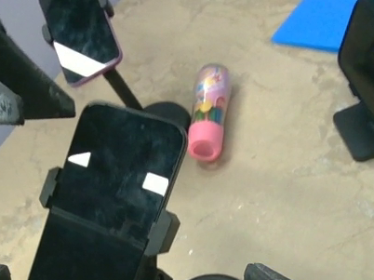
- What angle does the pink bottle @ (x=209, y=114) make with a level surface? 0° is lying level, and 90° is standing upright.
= 5 deg
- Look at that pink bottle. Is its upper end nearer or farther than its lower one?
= farther
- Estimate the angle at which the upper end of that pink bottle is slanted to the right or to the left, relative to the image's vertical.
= right by 8 deg
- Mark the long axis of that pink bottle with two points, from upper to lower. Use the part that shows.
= (x=216, y=64) and (x=202, y=161)
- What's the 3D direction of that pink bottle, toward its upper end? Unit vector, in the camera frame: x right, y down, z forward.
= [0.12, -0.84, 0.53]
